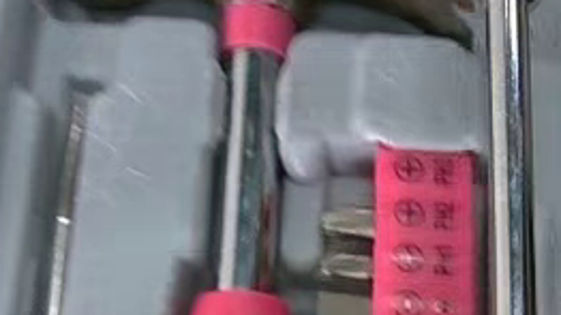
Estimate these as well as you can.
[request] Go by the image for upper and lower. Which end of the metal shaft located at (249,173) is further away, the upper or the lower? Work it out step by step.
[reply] Ends: upper (253,49); lower (246,290)
Axis, lower to upper (right, down, forward): [0.04, -0.87, 0.49]
Result: upper
